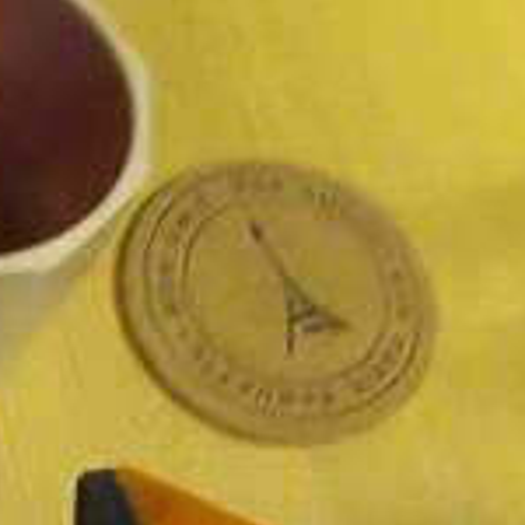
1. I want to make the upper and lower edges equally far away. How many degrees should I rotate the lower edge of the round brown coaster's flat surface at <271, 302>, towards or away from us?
Turn it away from us by 24 degrees.
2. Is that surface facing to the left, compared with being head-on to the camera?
No.
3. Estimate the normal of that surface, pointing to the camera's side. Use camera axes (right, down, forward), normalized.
x=0.41, y=-0.41, z=-0.81
